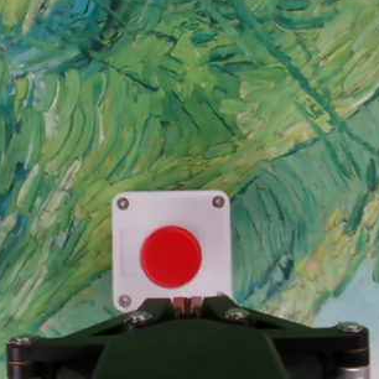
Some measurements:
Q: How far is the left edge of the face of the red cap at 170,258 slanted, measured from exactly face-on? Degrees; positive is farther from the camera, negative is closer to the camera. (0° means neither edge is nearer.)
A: -2
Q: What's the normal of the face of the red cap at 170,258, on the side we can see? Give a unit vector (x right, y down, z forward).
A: (0.07, -0.09, -0.99)
